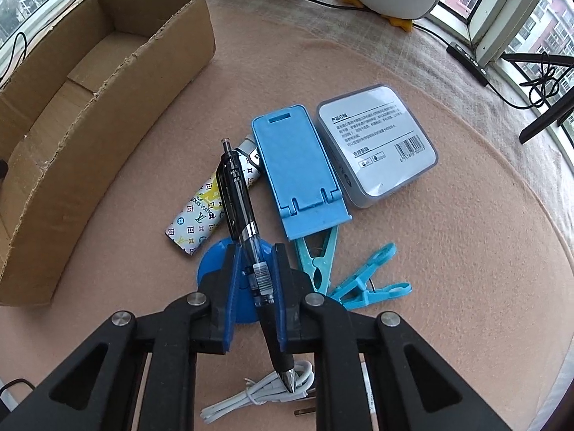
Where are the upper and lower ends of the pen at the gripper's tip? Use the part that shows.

221,140 and 290,393

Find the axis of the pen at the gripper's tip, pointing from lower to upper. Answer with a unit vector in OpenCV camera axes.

[-0.29, -0.93, 0.22]

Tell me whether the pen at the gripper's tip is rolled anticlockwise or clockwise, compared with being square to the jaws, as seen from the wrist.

anticlockwise

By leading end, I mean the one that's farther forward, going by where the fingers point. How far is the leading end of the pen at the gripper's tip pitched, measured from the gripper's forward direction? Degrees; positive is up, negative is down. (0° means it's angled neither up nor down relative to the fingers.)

54

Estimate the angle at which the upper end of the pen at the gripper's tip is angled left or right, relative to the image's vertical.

left by 15°

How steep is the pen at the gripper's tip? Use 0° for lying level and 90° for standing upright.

3°

